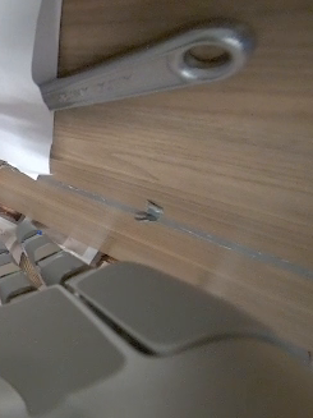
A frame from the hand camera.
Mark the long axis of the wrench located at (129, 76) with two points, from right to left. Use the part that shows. (254, 39) and (42, 102)
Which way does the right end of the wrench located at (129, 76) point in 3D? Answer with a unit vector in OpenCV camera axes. x=0.81, y=0.17, z=-0.57
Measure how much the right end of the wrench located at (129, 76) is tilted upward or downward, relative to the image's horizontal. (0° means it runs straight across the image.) 17 deg up
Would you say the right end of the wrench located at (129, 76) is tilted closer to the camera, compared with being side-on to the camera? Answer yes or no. yes
